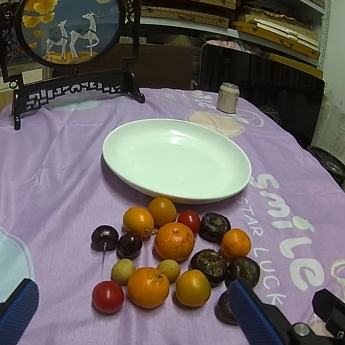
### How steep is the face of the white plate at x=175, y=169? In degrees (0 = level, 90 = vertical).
2 deg

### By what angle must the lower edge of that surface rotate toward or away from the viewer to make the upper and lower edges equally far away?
turn it away from the viewer by 55 deg

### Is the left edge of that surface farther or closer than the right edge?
closer

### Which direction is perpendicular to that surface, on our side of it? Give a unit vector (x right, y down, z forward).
[0.15, -0.80, -0.58]

